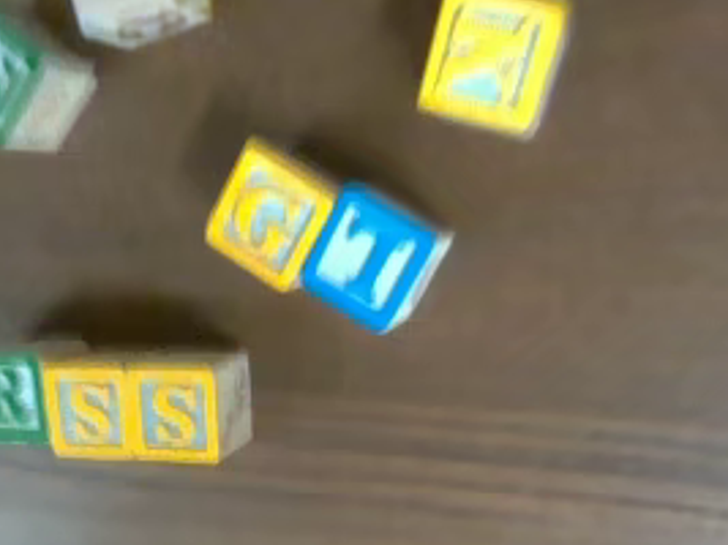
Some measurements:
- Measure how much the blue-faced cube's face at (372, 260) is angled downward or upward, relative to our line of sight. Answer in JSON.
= {"direction": "down", "degrees": 4}
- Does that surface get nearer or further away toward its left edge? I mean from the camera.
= Further away.
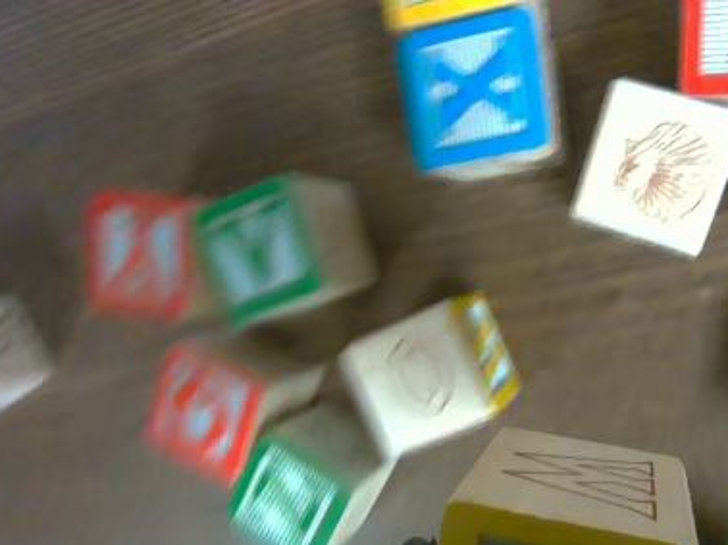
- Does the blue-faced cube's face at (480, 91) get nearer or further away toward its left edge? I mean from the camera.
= Further away.
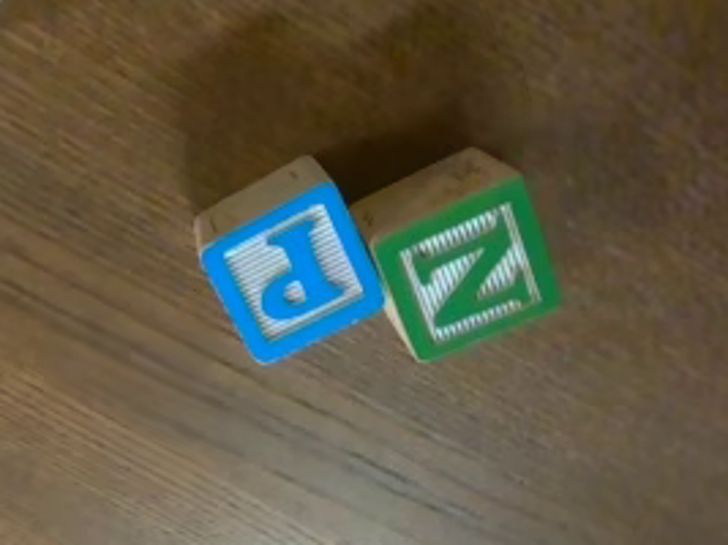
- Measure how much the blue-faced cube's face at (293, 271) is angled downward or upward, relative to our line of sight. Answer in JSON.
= {"direction": "down", "degrees": 17}
